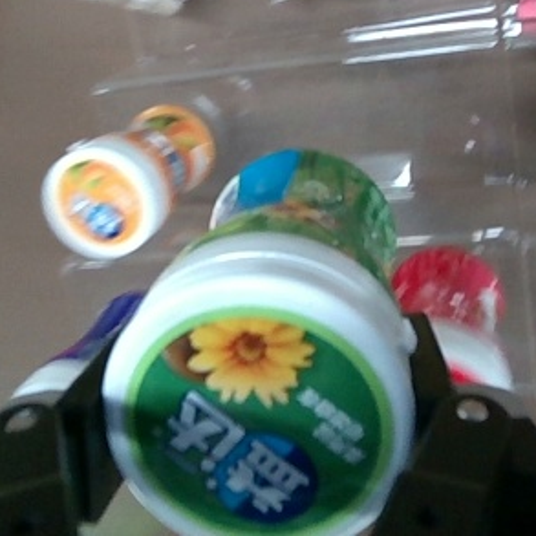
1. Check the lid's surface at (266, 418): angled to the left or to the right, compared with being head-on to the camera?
Left.
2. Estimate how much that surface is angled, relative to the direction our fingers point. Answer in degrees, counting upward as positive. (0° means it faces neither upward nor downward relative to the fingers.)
-5
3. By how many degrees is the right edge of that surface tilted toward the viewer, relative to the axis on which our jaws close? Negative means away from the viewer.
4
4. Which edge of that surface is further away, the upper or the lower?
Lower.
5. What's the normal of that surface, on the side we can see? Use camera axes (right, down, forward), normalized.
[-0.14, 0.43, -0.89]
